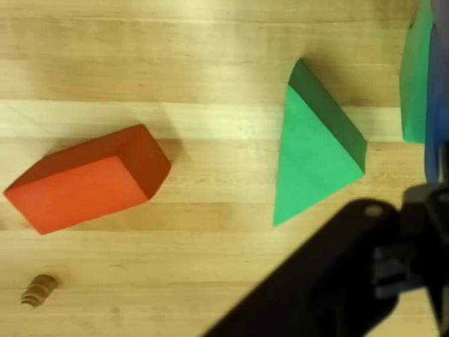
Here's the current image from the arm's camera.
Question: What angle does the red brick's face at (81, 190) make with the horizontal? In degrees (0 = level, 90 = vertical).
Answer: 1°.

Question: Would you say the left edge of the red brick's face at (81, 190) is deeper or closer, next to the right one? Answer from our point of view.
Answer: Deeper.

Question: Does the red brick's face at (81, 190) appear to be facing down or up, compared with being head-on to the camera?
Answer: Down.

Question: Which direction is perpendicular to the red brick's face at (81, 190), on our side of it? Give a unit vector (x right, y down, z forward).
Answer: x=-0.26, y=0.55, z=-0.79

